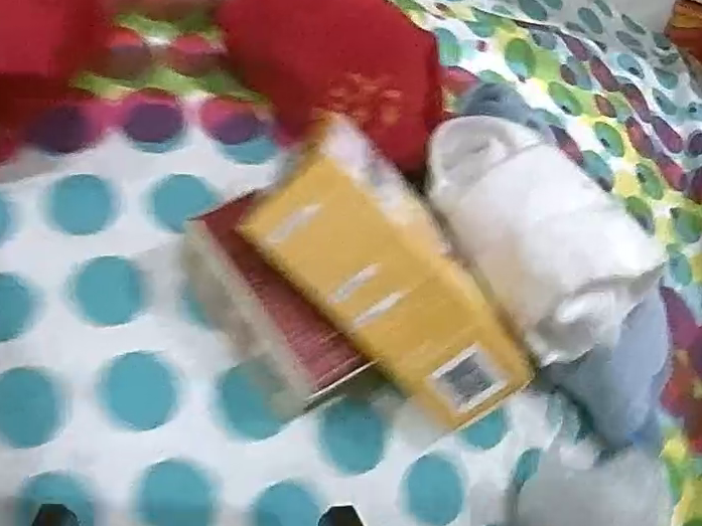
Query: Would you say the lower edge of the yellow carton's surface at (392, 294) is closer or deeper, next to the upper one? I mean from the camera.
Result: Deeper.
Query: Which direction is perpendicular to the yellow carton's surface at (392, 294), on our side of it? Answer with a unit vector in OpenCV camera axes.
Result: x=-0.04, y=0.39, z=-0.92
